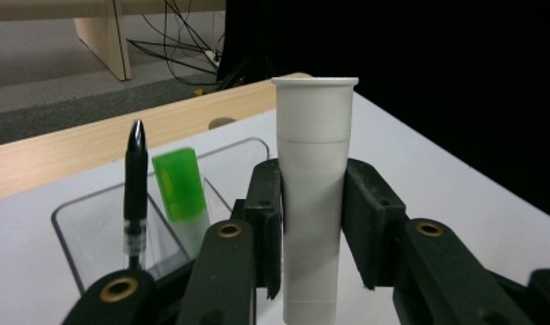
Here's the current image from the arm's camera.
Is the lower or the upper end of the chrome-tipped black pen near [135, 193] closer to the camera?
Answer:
the upper end
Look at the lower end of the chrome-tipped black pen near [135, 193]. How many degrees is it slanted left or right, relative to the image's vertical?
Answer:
left by 1 degree
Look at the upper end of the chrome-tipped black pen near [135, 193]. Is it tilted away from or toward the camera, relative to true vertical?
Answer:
away from the camera
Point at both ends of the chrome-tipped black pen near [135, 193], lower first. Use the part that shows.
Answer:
[134, 270] and [137, 119]
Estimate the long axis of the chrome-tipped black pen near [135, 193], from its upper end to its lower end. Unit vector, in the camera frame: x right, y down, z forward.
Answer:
x=-0.09, y=0.98, z=0.15
